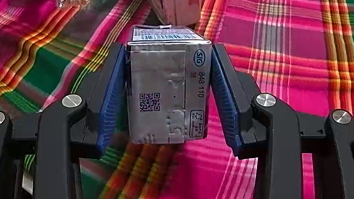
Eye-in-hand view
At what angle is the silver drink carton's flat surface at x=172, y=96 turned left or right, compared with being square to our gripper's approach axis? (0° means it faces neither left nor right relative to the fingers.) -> 4 deg right
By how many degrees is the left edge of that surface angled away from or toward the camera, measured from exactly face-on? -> 6 deg toward
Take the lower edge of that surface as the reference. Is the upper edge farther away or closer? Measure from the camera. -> closer
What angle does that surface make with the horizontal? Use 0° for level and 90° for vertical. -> 50 deg
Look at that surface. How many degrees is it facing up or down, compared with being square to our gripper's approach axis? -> 20 deg up
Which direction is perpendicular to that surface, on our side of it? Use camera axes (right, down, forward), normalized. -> x=0.12, y=0.33, z=-0.94
